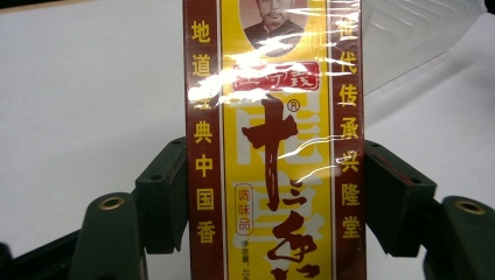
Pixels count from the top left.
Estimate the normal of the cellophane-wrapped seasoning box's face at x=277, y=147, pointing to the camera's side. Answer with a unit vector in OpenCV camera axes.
[0.02, 0.02, -1.00]
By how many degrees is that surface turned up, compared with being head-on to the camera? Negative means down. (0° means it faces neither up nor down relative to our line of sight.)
-3
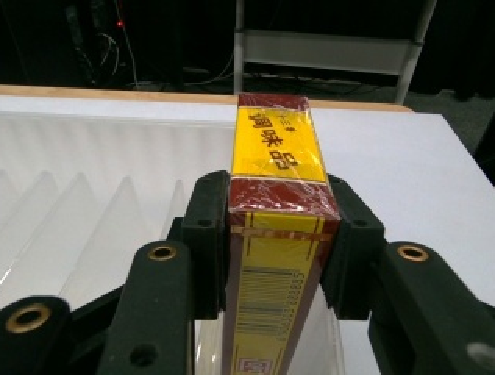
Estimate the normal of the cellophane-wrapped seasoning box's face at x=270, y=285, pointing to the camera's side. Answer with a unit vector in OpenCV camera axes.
[-0.01, 0.57, -0.82]
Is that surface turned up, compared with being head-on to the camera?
no
